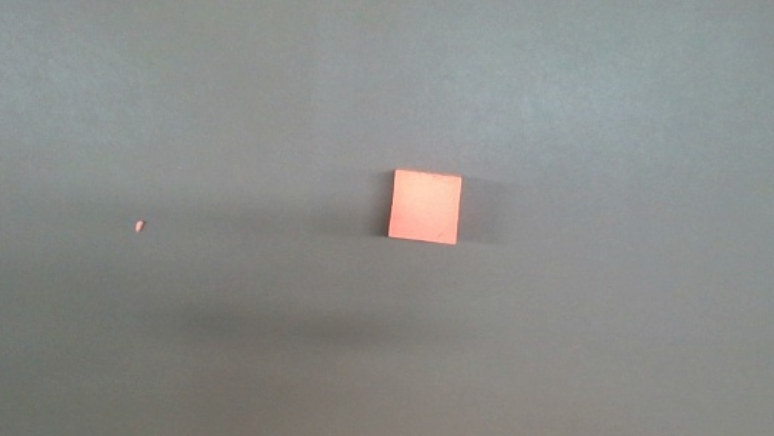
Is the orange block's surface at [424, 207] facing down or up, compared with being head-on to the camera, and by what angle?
down by 3 degrees
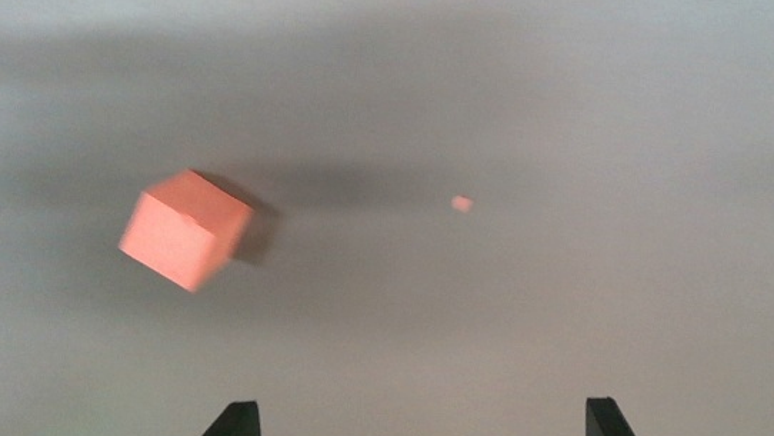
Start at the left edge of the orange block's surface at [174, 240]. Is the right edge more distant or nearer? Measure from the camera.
nearer
